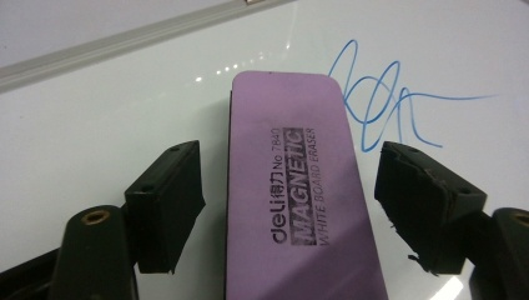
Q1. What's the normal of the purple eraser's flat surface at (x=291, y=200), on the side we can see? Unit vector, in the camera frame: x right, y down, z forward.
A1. [0.06, -0.50, -0.86]

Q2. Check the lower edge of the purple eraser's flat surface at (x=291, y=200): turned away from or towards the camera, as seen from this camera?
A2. towards

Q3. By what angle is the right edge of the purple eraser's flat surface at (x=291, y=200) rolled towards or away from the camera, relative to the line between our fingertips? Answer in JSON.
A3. {"direction": "away", "degrees": 4}

